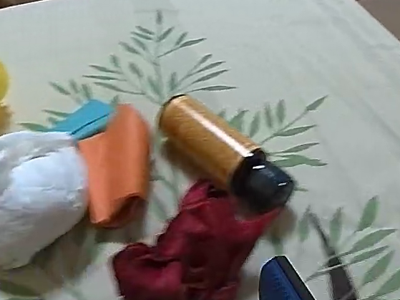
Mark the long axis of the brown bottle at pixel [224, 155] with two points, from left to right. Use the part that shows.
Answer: [164, 105] and [283, 206]
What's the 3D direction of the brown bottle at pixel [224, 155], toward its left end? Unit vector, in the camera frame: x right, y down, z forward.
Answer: x=-0.67, y=-0.57, z=0.48
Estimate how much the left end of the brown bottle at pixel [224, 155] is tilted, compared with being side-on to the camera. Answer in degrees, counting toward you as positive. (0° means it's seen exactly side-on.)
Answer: -26
